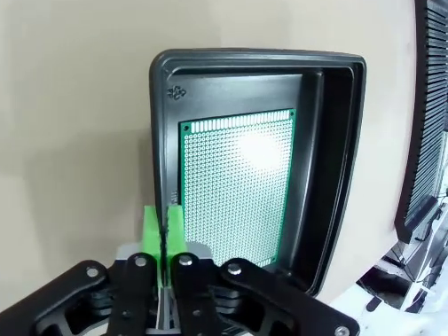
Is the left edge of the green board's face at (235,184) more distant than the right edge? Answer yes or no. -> no
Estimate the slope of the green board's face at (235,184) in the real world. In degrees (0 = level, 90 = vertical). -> 8°
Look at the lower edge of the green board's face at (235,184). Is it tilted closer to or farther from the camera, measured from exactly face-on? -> farther from the camera
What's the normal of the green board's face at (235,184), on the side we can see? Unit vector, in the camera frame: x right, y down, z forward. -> [0.48, 0.37, -0.80]
